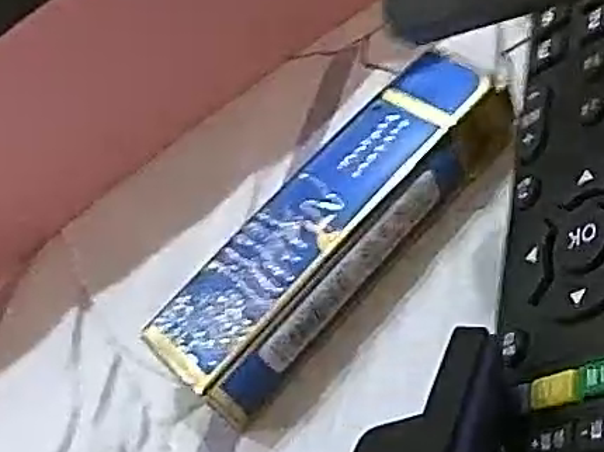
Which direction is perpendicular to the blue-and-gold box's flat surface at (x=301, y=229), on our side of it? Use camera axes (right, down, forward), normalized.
x=-0.37, y=-0.57, z=-0.74
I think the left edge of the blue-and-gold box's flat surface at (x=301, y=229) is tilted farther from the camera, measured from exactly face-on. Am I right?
yes
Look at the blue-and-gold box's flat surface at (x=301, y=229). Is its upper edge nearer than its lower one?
no
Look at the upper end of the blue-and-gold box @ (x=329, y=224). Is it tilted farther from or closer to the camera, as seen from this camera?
farther
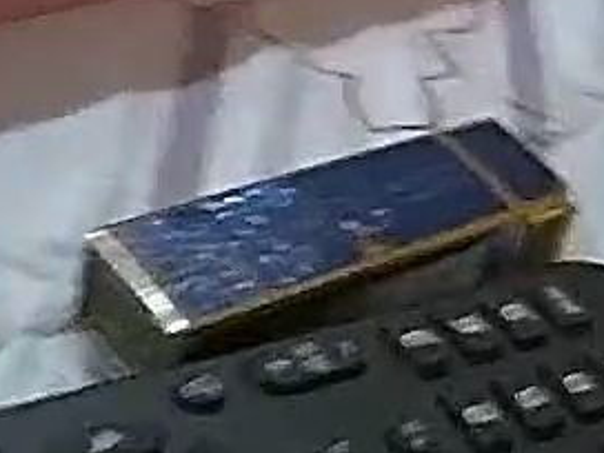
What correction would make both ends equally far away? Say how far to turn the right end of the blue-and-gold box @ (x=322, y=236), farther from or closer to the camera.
turn it 41 deg closer to the camera
